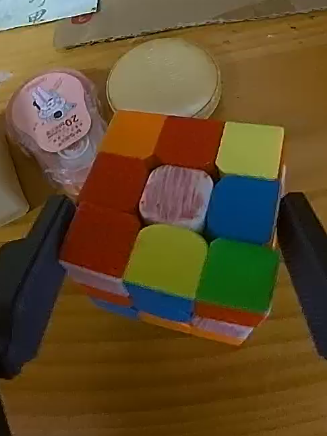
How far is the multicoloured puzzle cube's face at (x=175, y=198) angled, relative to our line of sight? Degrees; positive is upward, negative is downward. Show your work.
Normal (right, down, forward): [-0.12, -0.43, -0.90]
Result: 28
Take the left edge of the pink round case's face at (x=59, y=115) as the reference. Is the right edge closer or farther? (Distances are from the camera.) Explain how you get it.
Normal (right, down, forward): [-0.16, -0.38, -0.91]
Result: closer
